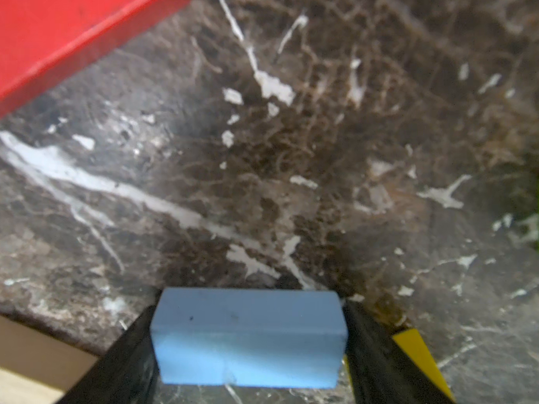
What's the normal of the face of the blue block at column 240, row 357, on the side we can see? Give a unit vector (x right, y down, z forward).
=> x=0.04, y=0.49, z=-0.87
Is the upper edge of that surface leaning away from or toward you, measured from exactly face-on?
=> toward
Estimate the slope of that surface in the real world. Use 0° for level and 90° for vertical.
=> 3°
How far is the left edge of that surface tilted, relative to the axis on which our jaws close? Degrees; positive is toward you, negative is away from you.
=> 0
